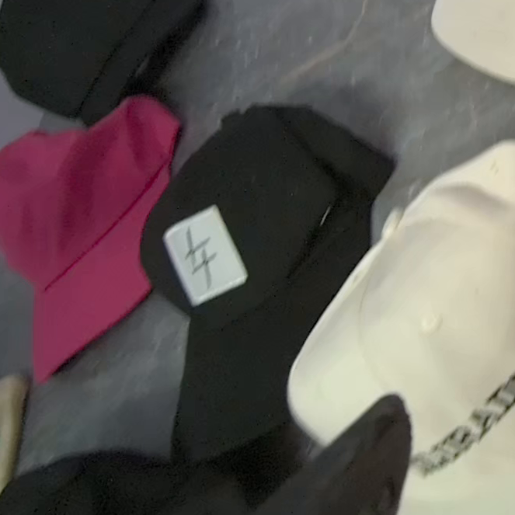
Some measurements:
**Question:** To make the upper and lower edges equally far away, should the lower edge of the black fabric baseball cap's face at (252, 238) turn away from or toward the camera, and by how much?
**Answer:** Turn it toward the camera by 10 degrees

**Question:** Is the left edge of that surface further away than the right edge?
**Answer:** Yes

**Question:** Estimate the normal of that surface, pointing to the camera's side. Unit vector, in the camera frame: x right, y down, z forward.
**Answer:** x=-0.73, y=0.14, z=-0.66

